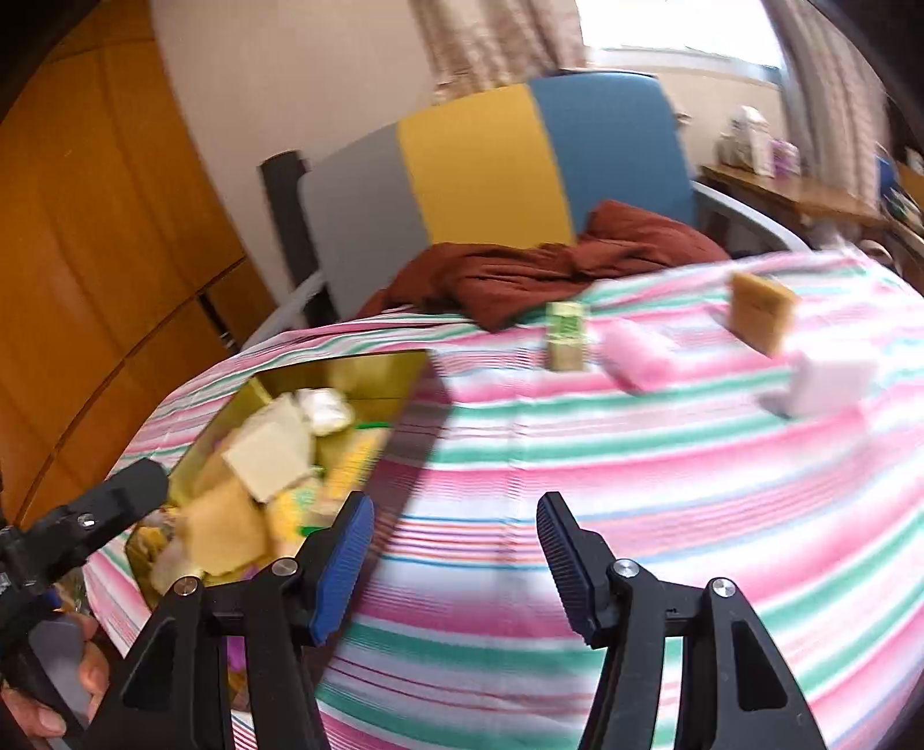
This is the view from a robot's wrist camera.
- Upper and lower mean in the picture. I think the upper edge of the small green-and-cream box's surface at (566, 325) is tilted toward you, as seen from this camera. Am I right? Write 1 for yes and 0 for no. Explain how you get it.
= Normal (right, down, forward): (-0.28, -0.76, -0.58)
Result: 0
